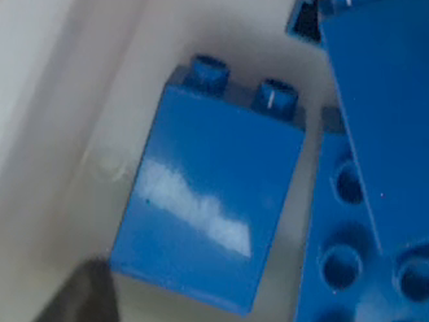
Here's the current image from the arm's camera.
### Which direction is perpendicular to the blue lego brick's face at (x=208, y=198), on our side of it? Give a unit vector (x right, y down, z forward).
[-0.09, 0.30, -0.95]

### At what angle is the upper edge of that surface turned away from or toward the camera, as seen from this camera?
toward the camera by 19°

